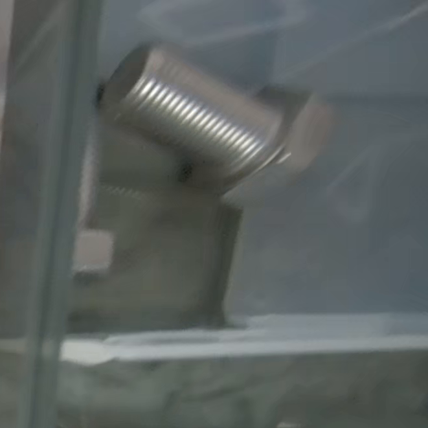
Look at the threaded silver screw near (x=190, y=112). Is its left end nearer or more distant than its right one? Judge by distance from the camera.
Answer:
nearer
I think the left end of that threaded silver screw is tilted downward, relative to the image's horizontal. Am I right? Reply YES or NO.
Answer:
NO
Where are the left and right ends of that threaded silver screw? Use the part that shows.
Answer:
(x=115, y=69) and (x=272, y=158)
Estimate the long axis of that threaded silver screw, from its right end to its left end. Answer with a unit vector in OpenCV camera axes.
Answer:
[-0.69, -0.52, -0.50]
